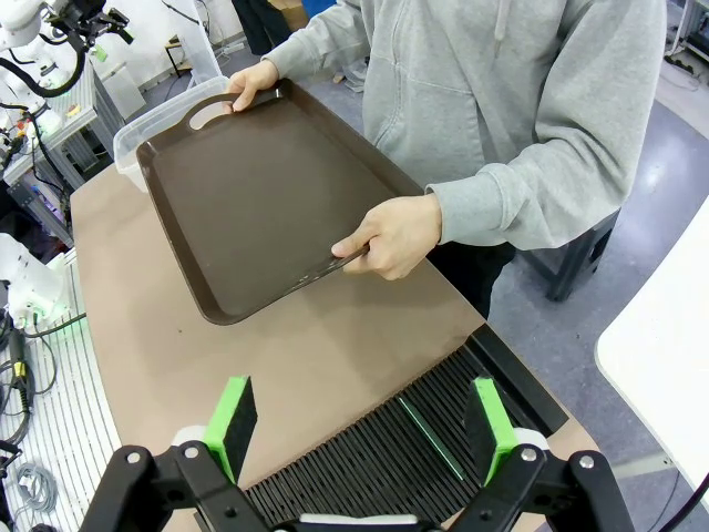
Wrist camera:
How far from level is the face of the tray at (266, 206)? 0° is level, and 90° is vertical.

8 deg

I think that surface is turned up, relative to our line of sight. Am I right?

Yes

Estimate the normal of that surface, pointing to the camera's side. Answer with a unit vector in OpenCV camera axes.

x=0.00, y=-0.55, z=-0.83

